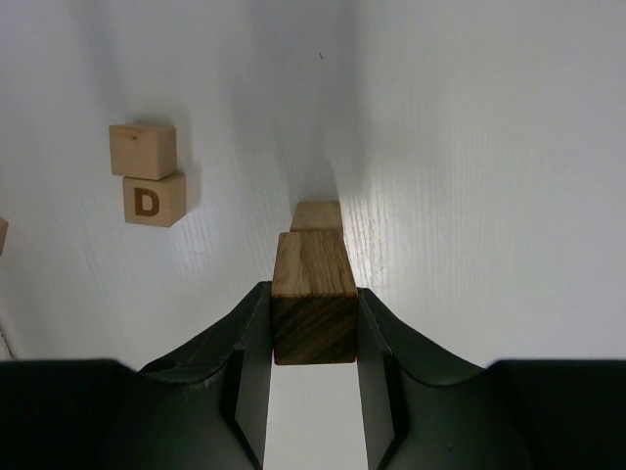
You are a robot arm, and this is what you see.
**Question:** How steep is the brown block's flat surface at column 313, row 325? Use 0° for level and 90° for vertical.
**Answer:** 3 deg

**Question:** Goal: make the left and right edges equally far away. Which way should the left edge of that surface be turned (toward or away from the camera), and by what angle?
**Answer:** turn it 2 deg away from the camera

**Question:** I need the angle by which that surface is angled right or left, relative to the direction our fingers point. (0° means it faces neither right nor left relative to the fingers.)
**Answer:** 2 deg right

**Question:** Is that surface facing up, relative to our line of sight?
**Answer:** no

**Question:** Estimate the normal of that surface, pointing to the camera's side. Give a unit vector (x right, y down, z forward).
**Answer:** [0.02, 0.32, -0.95]

